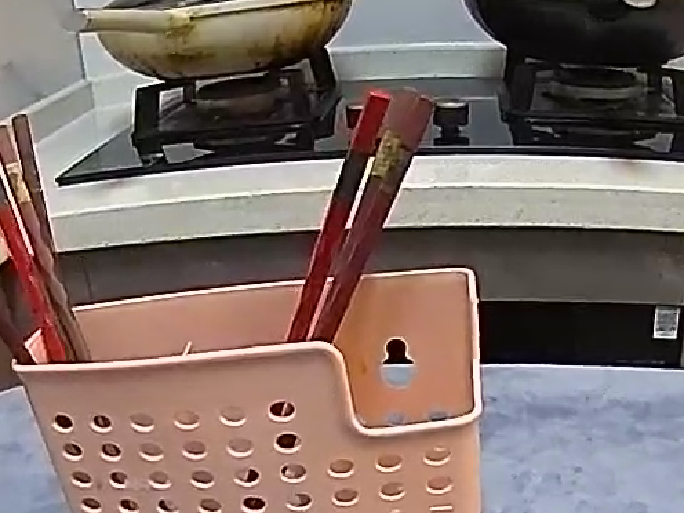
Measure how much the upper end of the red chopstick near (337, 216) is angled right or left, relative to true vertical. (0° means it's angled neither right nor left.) right by 24 degrees
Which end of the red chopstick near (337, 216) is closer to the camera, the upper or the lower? upper
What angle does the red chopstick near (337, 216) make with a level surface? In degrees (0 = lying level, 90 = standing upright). 65 degrees
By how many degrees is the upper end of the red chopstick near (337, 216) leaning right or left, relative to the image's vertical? right by 19 degrees
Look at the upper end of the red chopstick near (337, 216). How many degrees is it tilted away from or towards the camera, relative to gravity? away by 4 degrees
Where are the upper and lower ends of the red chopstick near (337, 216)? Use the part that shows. (381, 91) and (295, 343)
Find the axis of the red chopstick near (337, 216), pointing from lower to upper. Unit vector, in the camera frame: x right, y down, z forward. x=0.31, y=-0.92, z=-0.25
